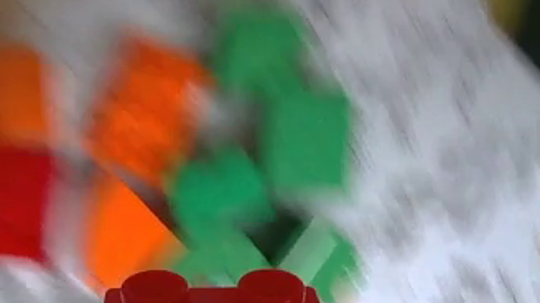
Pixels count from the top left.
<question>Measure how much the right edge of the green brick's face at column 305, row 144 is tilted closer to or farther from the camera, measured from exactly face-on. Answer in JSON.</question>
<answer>{"direction": "farther", "degrees": 19}</answer>
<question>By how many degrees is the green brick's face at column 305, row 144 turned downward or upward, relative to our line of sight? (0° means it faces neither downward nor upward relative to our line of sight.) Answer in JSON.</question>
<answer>{"direction": "up", "degrees": 3}</answer>
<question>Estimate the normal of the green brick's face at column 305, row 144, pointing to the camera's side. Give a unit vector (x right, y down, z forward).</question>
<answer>[0.27, -0.04, -0.96]</answer>
